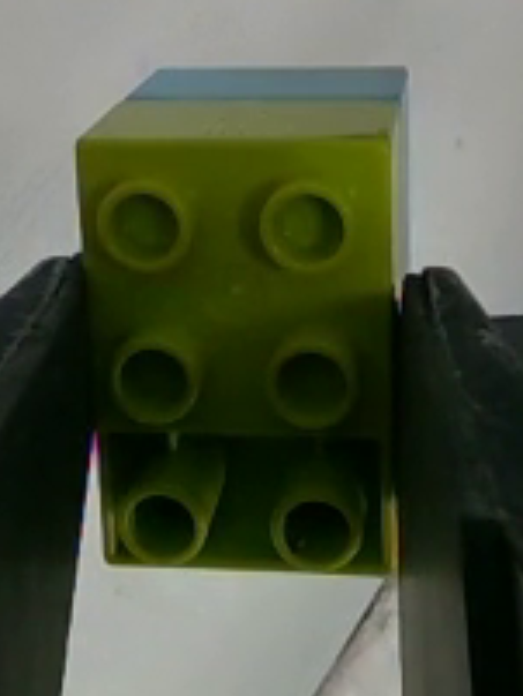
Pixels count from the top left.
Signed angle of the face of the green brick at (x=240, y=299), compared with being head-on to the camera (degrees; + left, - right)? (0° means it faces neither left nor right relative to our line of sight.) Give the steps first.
Normal (right, down, forward): (-0.10, 0.34, -0.94)
Result: 7

